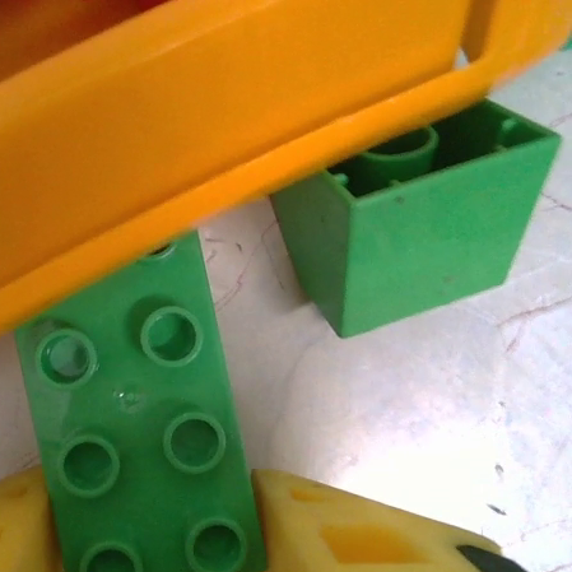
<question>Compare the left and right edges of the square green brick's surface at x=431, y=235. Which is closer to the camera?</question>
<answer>The left edge.</answer>
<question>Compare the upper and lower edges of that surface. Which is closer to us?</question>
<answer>The upper edge.</answer>
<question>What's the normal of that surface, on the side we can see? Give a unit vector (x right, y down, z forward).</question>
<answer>(0.37, 0.63, -0.68)</answer>
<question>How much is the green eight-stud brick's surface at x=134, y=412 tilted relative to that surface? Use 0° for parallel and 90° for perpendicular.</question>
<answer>43°.</answer>
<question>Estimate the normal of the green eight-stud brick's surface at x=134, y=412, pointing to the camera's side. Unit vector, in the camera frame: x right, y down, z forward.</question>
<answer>(0.28, -0.05, -0.96)</answer>
